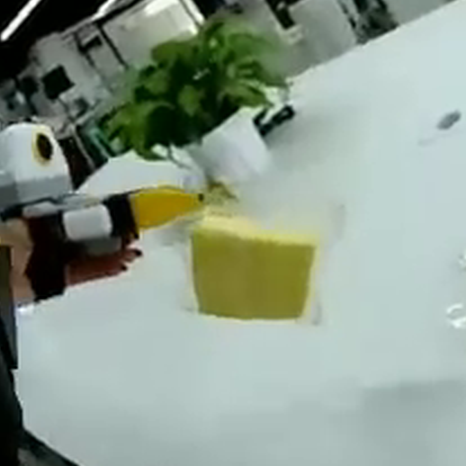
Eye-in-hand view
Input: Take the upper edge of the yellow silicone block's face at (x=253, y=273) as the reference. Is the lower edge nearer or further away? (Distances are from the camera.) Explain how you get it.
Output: Normal (right, down, forward): x=-0.27, y=0.17, z=-0.95
Result: further away
